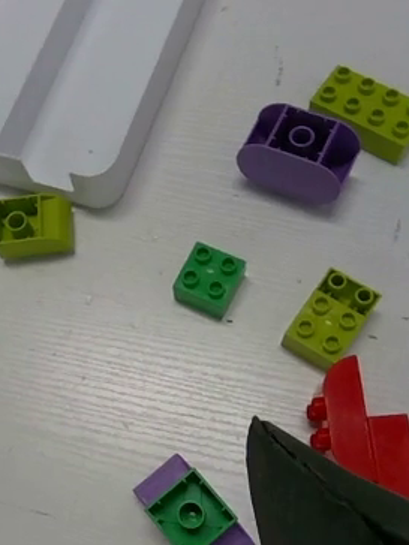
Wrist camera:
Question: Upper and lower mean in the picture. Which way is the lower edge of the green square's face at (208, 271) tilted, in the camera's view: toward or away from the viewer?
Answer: toward

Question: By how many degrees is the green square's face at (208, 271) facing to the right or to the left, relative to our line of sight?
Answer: left by 2°

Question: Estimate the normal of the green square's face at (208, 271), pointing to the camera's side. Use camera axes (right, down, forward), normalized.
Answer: x=-0.04, y=-0.41, z=-0.91

